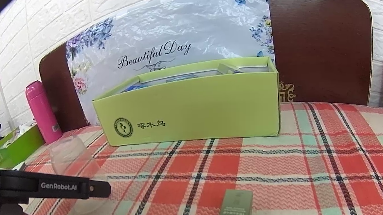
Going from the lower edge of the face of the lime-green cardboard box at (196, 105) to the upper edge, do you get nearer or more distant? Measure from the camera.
nearer
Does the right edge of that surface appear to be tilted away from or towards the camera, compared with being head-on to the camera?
towards
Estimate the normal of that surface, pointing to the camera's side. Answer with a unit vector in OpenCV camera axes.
[-0.26, 0.39, -0.89]
